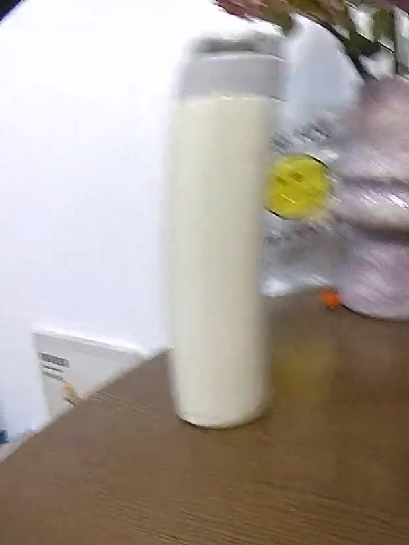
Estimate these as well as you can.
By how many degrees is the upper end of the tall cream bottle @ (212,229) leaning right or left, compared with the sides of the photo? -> right by 2 deg
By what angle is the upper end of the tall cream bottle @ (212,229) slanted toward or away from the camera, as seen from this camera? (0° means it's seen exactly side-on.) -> toward by 9 deg
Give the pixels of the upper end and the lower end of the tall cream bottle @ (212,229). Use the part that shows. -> (236,31) and (224,429)
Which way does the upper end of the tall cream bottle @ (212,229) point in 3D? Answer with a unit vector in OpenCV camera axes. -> [-0.07, -0.97, -0.22]
